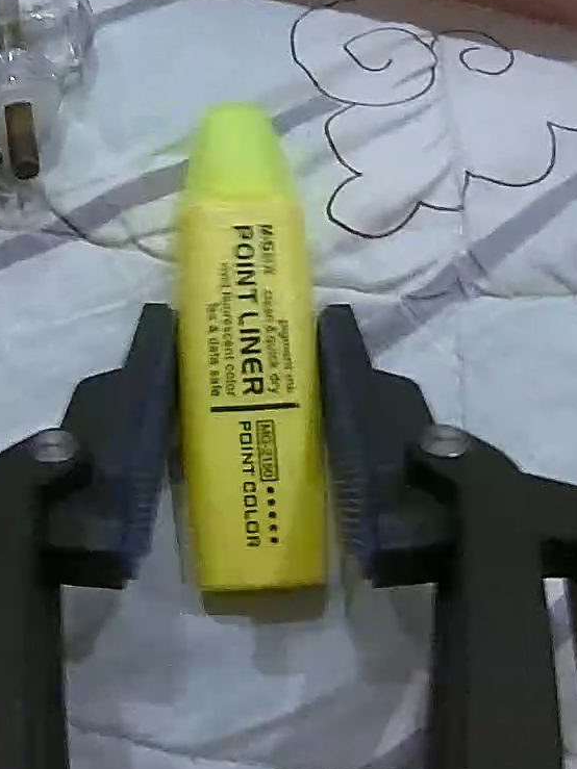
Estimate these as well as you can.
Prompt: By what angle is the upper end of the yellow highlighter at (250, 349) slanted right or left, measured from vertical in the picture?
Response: 5° left.

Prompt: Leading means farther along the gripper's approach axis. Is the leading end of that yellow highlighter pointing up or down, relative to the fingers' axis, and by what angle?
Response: 38° up.

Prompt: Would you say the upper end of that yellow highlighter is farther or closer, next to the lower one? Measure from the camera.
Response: Farther.

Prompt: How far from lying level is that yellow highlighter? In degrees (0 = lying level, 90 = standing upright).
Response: 4°.

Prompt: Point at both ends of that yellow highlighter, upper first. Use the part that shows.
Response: (230, 105) and (270, 589)

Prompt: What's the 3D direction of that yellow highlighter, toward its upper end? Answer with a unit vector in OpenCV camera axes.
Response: (-0.10, -0.95, 0.30)

